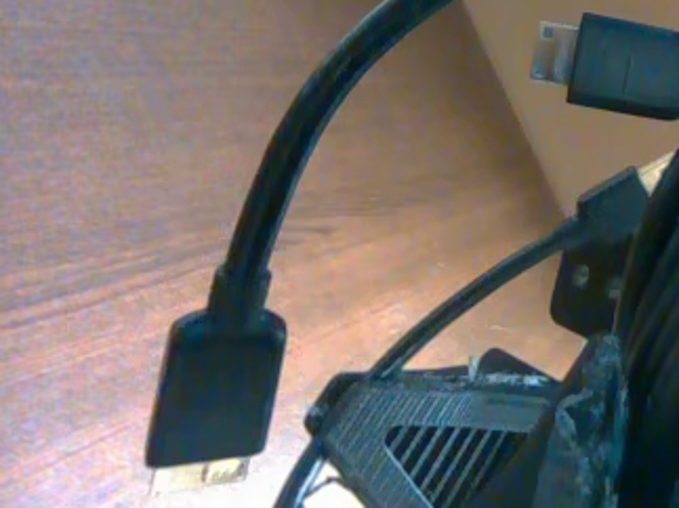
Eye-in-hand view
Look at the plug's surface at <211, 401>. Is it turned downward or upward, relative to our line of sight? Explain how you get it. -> Normal (right, down, forward): (0.06, 0.27, -0.96)
Result: downward
